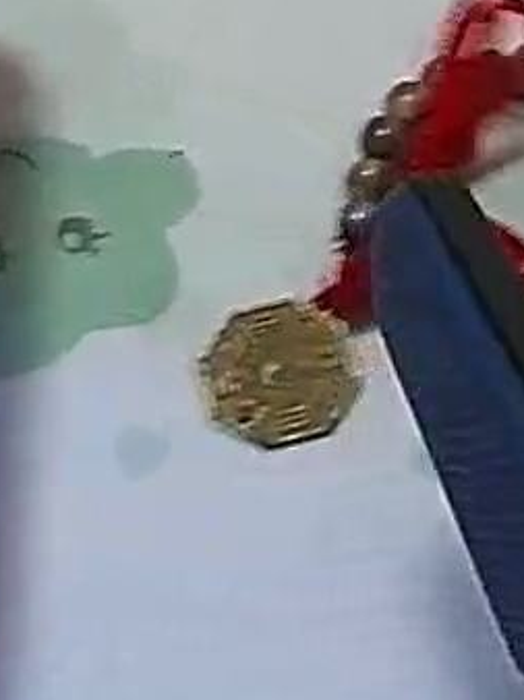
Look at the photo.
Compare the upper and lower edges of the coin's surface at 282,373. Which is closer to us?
the lower edge
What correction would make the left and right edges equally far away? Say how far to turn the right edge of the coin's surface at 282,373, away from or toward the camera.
turn it toward the camera by 4 degrees
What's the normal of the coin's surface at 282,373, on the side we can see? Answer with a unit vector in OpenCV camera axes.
(0.05, -0.41, -0.91)
